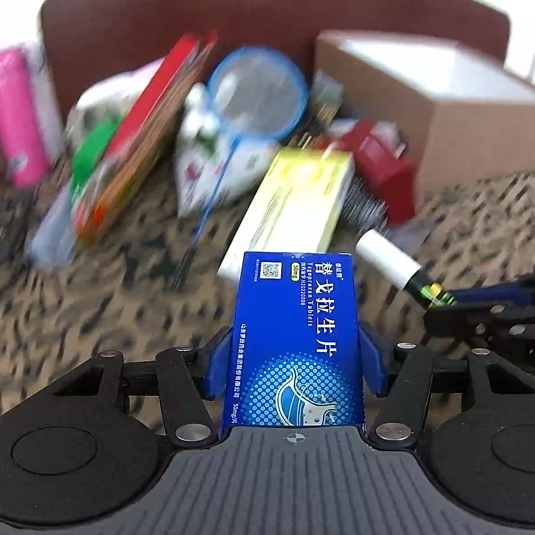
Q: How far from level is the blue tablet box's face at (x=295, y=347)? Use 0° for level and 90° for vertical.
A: 4°
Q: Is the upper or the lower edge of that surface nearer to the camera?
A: the lower edge
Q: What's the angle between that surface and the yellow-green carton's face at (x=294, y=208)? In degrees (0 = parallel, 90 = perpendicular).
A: 17°
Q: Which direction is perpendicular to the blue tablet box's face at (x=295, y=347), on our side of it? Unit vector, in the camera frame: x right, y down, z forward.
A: x=-0.04, y=-0.61, z=-0.79
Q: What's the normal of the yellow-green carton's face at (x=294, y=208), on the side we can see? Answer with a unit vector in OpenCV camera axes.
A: x=-0.29, y=-0.46, z=-0.84
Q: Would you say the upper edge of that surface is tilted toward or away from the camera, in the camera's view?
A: away from the camera
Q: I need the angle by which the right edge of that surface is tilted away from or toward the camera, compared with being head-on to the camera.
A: 16° toward the camera
